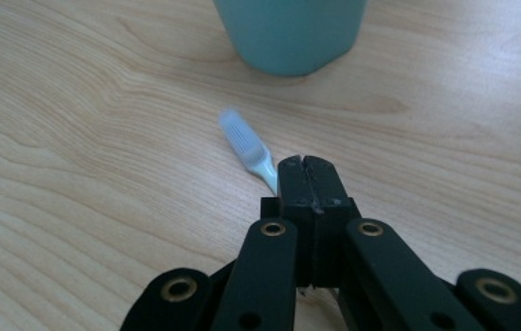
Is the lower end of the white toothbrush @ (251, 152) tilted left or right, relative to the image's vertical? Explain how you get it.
Ends: lower (280, 191); upper (223, 112)
Result: right
